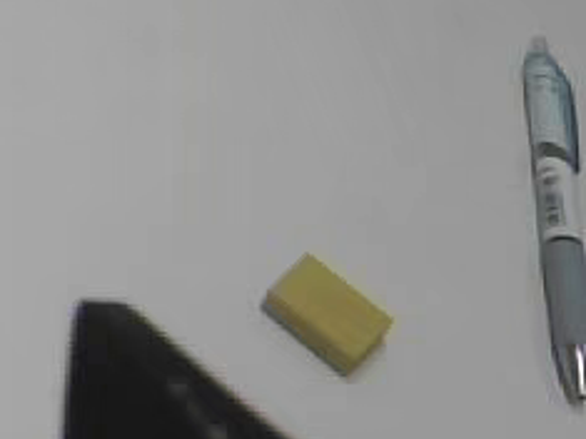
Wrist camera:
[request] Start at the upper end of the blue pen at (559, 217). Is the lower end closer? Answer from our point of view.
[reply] Yes
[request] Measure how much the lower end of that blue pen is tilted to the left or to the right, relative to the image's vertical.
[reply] To the right by 5°
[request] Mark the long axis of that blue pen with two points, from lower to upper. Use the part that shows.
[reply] (574, 402) and (543, 38)
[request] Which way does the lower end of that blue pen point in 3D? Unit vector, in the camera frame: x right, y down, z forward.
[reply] (-0.08, 0.80, -0.60)
